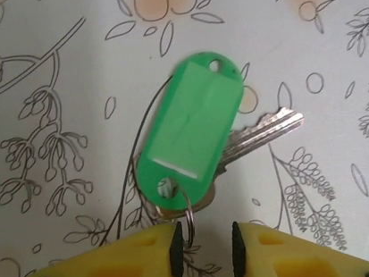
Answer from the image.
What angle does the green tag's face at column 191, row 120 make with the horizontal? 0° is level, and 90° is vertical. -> 4°
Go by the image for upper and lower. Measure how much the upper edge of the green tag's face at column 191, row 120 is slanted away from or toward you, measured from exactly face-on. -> away by 4°
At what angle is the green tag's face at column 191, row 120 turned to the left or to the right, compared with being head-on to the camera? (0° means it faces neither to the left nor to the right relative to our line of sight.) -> left by 3°
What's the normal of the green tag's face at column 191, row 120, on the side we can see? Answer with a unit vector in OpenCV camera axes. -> [-0.08, -0.02, -1.00]
